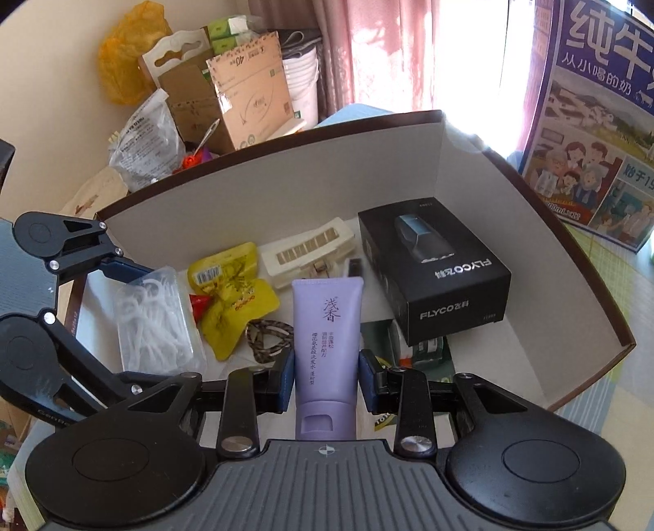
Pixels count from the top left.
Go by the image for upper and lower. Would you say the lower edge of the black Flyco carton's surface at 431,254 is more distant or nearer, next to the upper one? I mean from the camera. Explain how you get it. Normal (right, down, forward): [-0.19, -0.77, -0.60]
Result: Nearer
